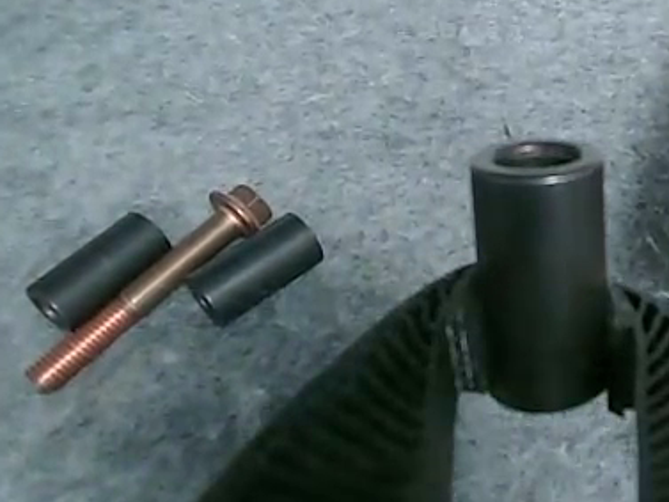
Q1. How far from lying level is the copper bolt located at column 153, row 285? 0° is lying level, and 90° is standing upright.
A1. 6 deg

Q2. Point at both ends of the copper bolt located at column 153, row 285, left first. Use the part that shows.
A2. column 36, row 388 and column 257, row 195

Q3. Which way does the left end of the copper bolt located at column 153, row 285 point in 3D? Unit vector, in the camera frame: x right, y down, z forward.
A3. x=-0.67, y=0.69, z=-0.27

